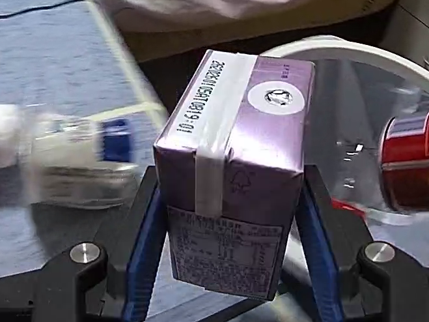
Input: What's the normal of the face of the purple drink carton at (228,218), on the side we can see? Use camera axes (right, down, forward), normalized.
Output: (-0.20, 0.68, -0.71)
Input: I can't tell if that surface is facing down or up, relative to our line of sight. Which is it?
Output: Down.
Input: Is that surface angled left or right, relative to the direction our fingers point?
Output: Left.
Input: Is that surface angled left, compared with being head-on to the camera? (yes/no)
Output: Yes.
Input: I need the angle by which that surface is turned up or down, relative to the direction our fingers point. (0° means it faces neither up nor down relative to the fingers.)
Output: Down by 16 deg.
